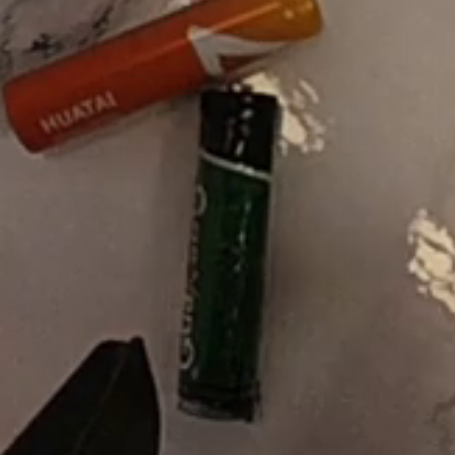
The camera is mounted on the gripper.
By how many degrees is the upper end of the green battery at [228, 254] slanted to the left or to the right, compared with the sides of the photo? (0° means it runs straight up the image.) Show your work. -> Ends: upper [240, 89]; lower [217, 419]
Result: To the right by 4°
